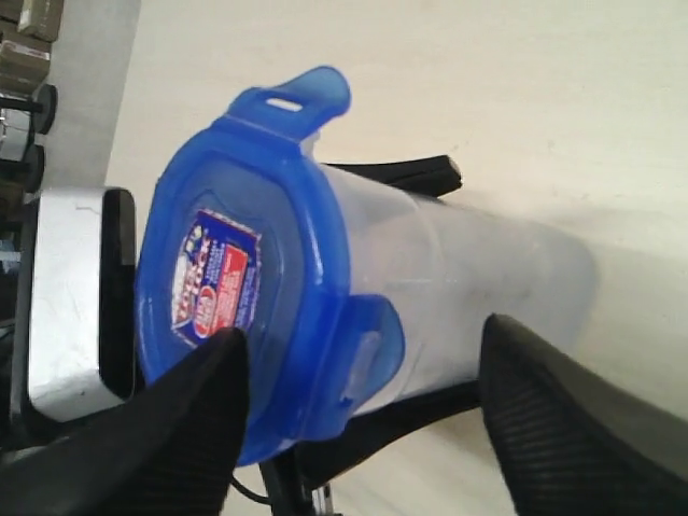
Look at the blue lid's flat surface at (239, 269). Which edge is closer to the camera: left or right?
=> Right.
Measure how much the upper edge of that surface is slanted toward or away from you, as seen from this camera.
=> 0°.
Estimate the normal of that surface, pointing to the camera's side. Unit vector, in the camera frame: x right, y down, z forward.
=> (-0.70, -0.01, -0.71)
